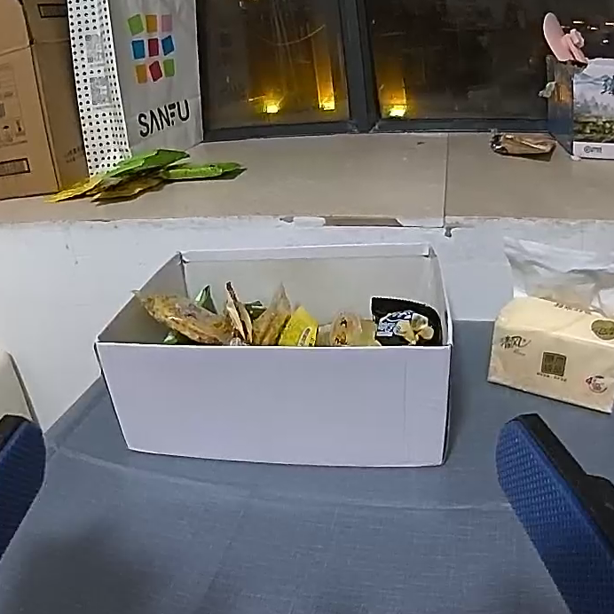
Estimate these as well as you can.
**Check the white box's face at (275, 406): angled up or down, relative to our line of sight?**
Down

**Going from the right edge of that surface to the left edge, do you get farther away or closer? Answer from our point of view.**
Farther away

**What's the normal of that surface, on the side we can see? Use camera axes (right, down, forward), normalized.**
(-0.14, 0.47, -0.87)

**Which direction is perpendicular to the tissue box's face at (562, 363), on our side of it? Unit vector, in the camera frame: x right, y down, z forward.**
(-0.60, 0.41, -0.68)

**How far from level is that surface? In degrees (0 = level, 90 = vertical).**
90 degrees

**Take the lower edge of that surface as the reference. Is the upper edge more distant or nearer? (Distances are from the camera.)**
Nearer

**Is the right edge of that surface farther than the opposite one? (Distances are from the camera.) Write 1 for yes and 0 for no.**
0

